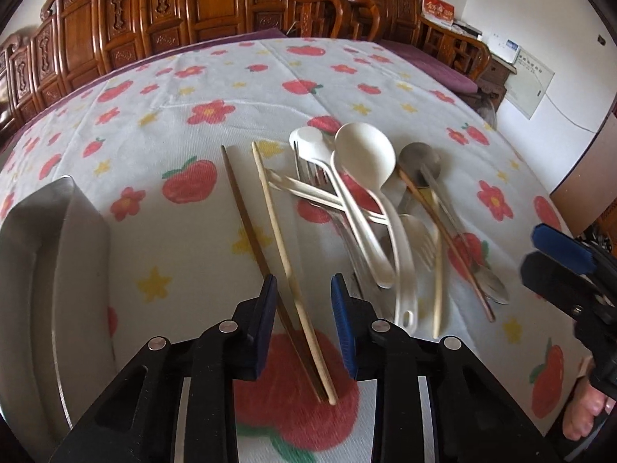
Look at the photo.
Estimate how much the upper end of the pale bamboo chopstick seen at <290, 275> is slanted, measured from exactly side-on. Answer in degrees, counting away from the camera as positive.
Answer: 27
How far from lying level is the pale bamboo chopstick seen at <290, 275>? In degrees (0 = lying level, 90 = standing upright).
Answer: 0°.
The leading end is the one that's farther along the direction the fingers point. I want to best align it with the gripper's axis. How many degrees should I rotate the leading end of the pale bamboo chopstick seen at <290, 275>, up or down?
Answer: Turn it 43° down.
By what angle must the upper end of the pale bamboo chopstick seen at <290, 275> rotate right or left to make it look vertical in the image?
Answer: Turn it 17° right.
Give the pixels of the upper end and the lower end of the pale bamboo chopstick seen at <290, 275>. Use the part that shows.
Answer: <253, 142> and <334, 404>
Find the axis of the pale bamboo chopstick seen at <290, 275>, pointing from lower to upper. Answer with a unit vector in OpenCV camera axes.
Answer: (-0.31, -0.83, 0.47)
